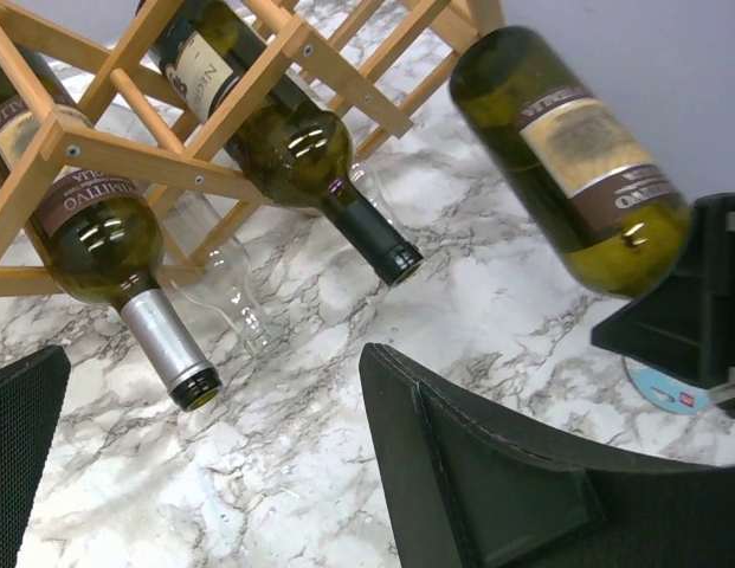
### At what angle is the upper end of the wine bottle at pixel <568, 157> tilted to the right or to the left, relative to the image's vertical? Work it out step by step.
Ends: upper <478, 40>; lower <665, 283>
Result: To the left by 38°.

